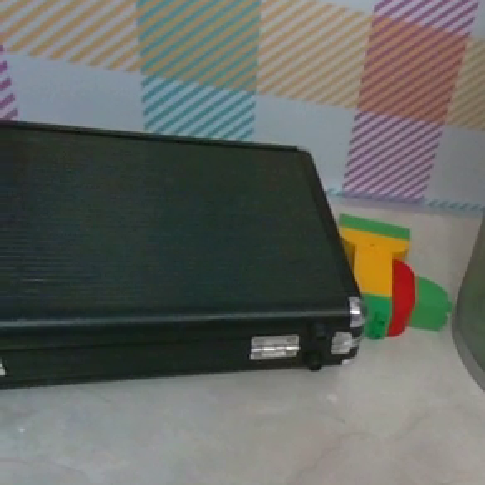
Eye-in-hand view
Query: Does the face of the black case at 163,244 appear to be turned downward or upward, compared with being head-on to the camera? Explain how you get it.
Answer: Normal (right, down, forward): [0.08, -0.75, -0.65]
Result: up
